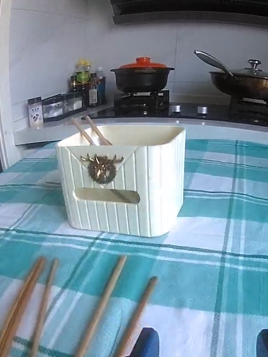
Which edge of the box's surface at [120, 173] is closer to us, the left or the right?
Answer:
right
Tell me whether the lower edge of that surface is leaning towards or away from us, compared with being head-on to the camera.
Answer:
away
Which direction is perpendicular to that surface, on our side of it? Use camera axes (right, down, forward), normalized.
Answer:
x=-0.35, y=0.38, z=-0.86
